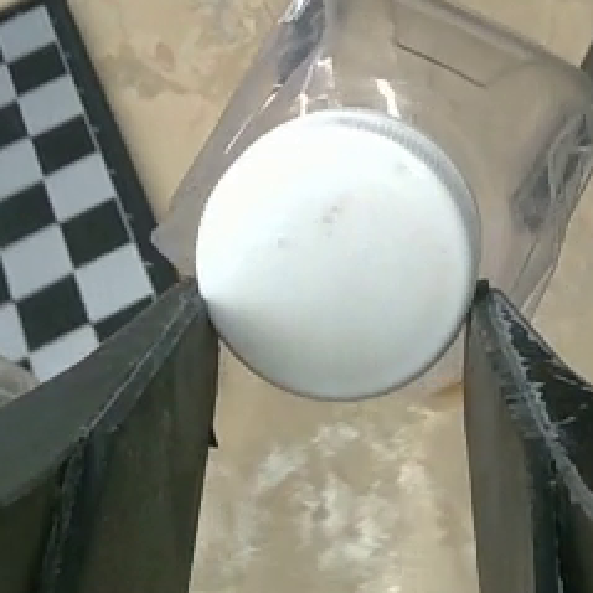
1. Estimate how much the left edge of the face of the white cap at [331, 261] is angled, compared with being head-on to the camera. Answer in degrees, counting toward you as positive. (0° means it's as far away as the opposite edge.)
-7
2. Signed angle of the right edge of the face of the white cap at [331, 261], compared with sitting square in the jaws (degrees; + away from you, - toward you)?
-4
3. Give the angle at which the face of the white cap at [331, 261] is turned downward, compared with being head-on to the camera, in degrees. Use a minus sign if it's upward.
10
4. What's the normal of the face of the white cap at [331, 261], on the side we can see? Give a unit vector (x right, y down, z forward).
x=-0.15, y=0.20, z=-0.97
